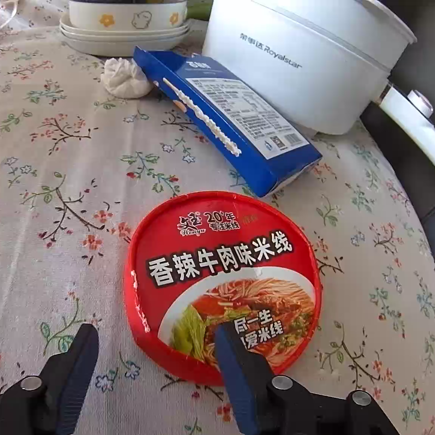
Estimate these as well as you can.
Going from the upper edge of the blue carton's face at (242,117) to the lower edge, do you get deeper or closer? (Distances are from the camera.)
closer
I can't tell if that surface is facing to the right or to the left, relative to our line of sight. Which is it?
right
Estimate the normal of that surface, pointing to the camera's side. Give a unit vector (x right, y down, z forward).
x=0.45, y=-0.51, z=-0.73
